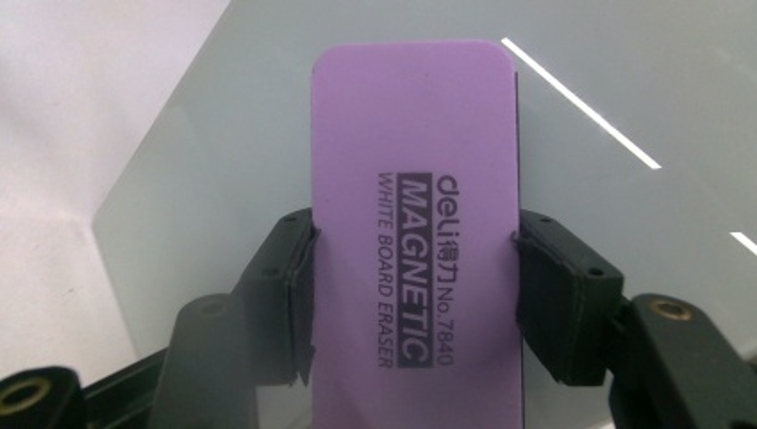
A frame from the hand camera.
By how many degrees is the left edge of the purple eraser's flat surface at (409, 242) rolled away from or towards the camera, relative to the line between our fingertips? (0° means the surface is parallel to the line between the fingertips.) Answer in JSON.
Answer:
{"direction": "away", "degrees": 6}
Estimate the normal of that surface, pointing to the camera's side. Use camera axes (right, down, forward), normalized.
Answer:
(-0.09, -0.07, -0.99)
